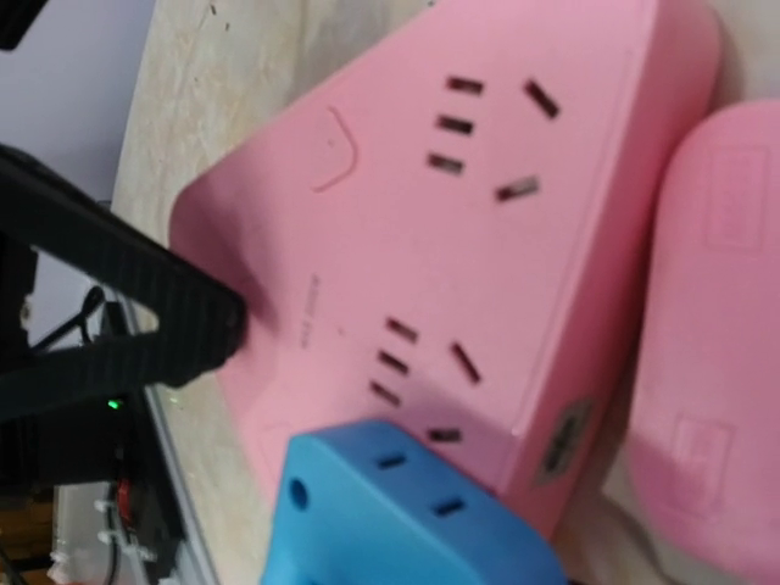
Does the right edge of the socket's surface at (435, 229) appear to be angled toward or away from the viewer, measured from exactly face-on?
toward
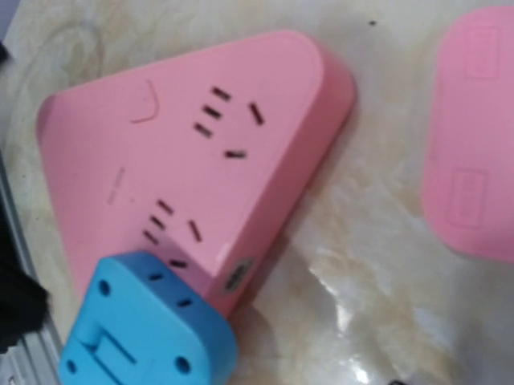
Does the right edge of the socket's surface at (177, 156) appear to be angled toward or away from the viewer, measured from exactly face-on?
toward
